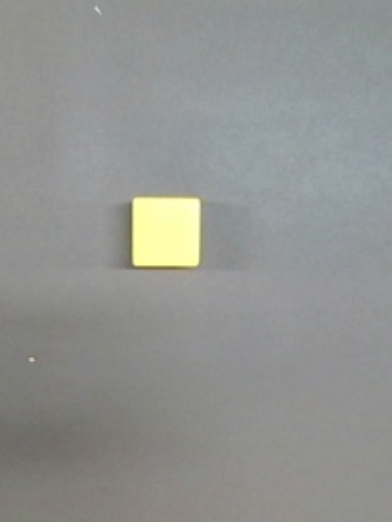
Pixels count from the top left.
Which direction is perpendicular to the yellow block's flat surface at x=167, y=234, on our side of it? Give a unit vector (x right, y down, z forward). (-0.07, 0.08, -0.99)
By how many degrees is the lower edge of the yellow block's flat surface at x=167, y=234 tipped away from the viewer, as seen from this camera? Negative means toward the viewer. 3
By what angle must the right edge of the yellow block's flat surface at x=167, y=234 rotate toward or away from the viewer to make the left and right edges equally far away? turn it away from the viewer by 6 degrees
